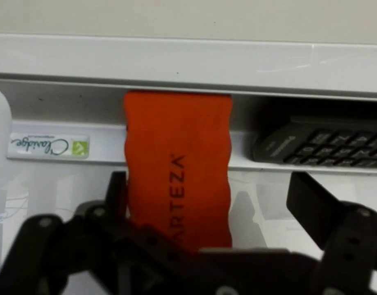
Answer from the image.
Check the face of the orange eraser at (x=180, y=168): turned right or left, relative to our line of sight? right
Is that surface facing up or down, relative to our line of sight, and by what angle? 4 degrees down
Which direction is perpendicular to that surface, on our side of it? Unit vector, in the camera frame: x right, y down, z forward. x=0.18, y=-0.01, z=-0.98
